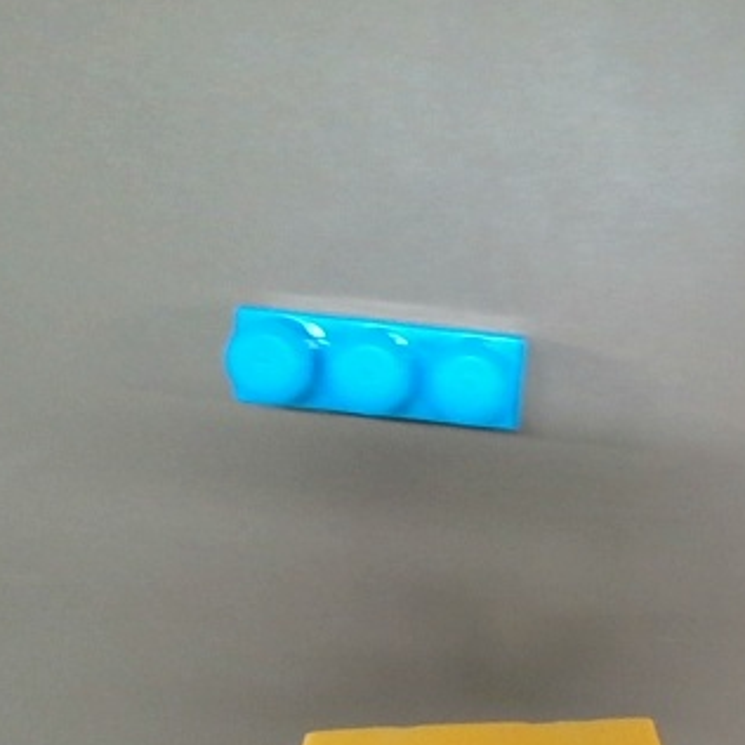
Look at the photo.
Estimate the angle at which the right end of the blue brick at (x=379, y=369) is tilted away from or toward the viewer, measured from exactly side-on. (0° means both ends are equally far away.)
toward the viewer by 8 deg

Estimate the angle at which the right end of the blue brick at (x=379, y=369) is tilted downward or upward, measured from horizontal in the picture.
downward by 7 deg

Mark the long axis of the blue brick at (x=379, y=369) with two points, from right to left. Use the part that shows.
(x=523, y=387) and (x=225, y=350)

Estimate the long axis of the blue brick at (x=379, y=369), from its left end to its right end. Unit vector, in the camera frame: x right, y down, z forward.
x=0.98, y=0.11, z=-0.14

